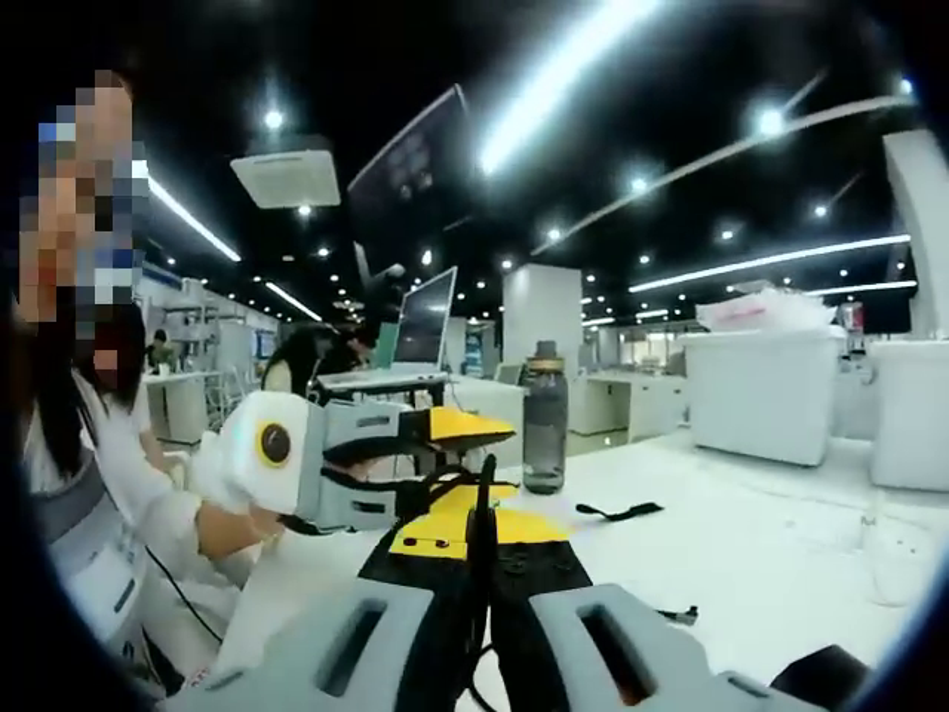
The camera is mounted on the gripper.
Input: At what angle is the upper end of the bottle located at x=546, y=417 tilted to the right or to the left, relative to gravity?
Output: 0°
